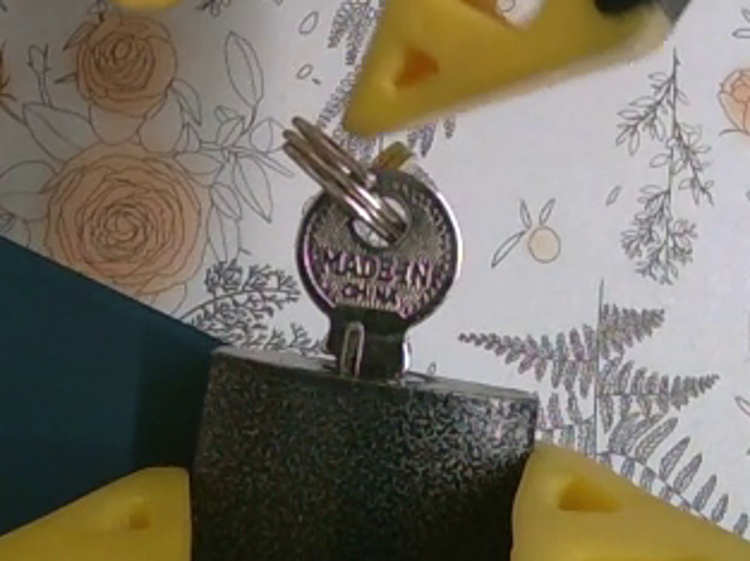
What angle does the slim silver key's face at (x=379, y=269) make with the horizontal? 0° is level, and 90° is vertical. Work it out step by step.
Normal (right, down, forward): (0.05, -0.02, -1.00)
Up: (0.03, -0.10, -0.99)
Result: 5 deg
